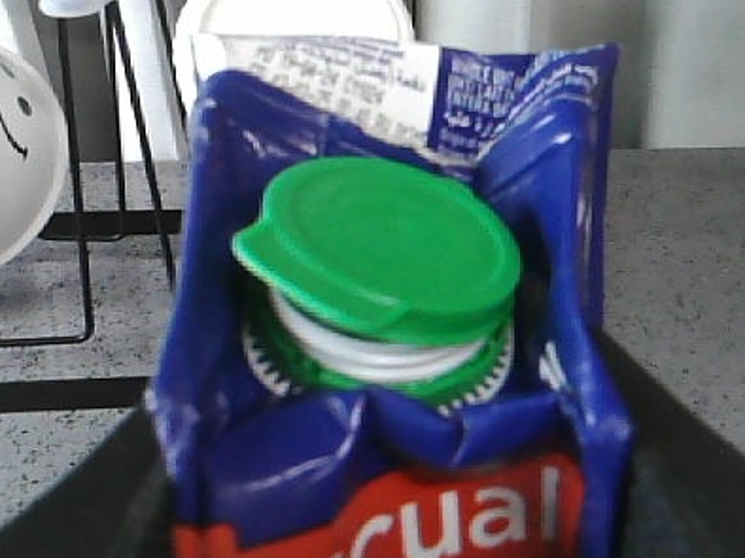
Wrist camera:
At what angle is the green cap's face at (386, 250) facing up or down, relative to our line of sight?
53 deg up
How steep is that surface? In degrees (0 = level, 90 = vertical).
12 deg
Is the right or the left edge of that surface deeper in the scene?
Right
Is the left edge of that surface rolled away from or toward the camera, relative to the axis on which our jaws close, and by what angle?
10 deg toward
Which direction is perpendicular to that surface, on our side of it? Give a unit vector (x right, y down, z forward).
x=0.19, y=-0.76, z=-0.62
